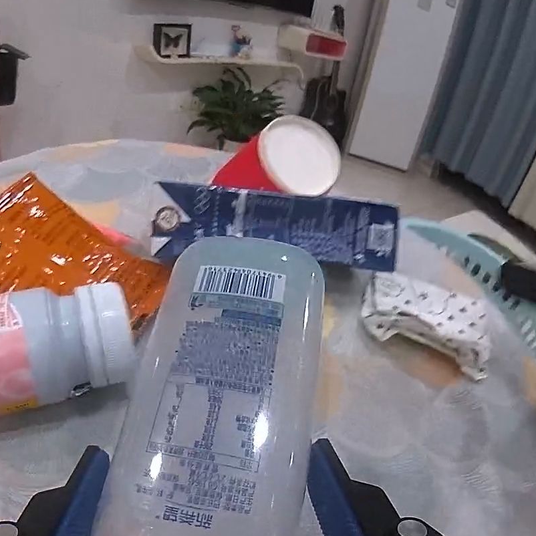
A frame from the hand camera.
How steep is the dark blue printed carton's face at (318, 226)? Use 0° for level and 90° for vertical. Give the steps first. Normal (right, down, forward): [0.24, 0.12, -0.96]
Up: [0.22, -0.77, -0.60]
Result: 58°
